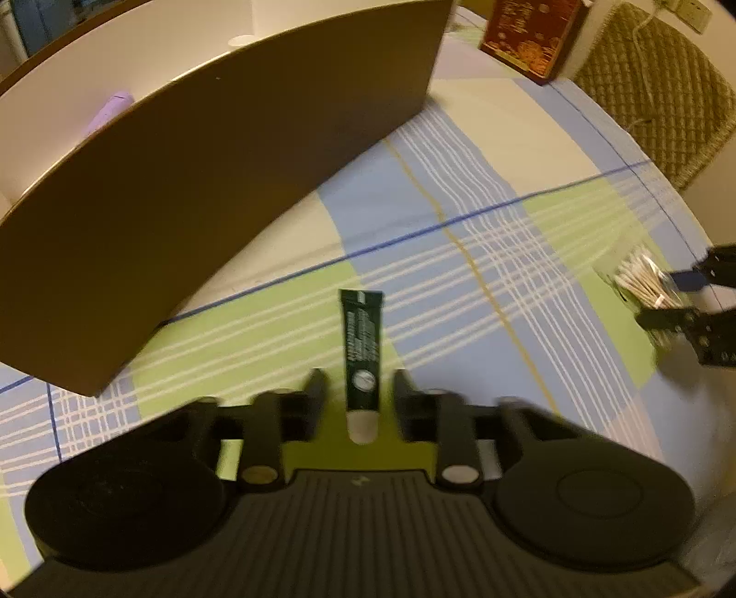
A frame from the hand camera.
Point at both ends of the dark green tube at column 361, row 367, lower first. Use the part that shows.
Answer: column 362, row 445 and column 360, row 289
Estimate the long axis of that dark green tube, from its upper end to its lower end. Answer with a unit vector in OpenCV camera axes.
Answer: [0.02, 0.91, -0.42]
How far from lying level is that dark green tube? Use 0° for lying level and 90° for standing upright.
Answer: 1°
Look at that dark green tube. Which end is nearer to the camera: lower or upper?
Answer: Lower
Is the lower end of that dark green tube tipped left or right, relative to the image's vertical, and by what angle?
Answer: Right by 1°
